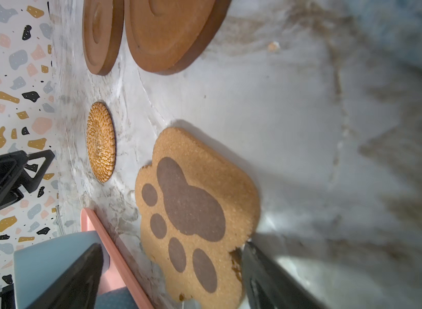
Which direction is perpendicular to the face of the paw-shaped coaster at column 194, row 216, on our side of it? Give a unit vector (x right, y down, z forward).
x=-0.58, y=0.10, z=-0.81
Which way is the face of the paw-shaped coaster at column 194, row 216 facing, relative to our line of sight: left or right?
Left
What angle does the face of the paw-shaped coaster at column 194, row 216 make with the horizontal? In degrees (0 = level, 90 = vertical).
1 degree
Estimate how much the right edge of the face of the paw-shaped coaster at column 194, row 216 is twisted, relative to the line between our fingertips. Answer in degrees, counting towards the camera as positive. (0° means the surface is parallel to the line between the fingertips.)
48
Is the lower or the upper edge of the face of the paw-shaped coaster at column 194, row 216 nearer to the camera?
Upper
